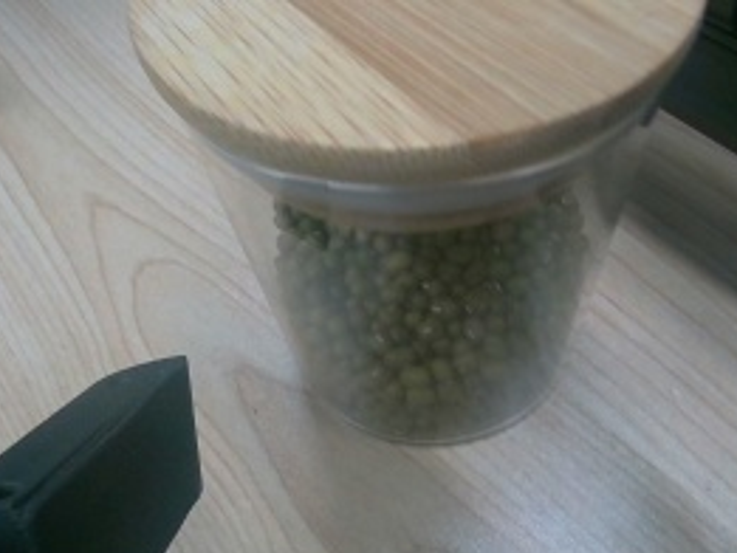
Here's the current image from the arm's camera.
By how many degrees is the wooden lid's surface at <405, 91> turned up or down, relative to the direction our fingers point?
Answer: up by 44°
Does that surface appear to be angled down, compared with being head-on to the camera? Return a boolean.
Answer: false
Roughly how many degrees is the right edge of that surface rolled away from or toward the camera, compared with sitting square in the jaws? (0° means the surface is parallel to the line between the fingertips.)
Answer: toward the camera by 2°
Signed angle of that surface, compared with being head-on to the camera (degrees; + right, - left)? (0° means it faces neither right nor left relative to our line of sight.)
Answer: -5
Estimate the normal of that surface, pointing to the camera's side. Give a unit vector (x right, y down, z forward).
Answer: [-0.11, -0.53, -0.84]
